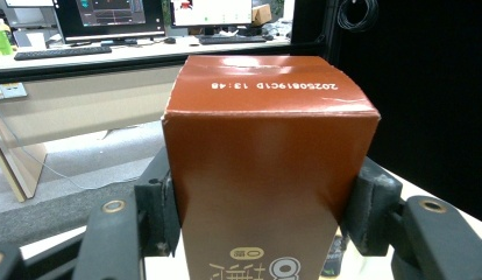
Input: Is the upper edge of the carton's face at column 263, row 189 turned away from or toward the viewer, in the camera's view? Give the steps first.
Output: Normal (right, down, forward): (0.07, 0.53, -0.84)
Result: toward
